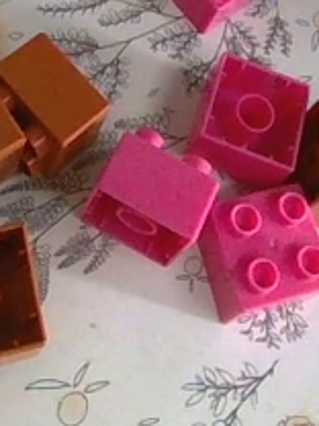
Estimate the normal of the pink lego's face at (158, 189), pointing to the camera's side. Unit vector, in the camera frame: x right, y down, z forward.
x=0.22, y=-0.27, z=-0.94

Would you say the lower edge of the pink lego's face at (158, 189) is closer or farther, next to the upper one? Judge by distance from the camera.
closer

